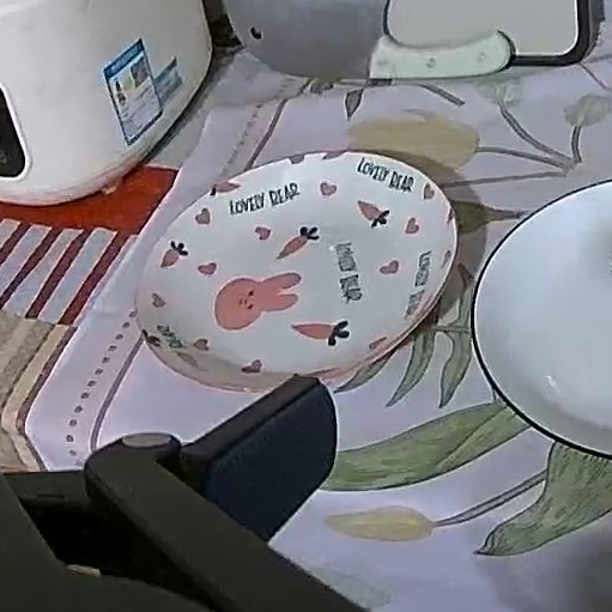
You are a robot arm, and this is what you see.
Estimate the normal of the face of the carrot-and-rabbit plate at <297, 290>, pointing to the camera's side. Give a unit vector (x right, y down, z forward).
[-0.26, -0.68, -0.69]
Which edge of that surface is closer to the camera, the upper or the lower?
lower
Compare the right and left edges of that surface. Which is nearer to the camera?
right
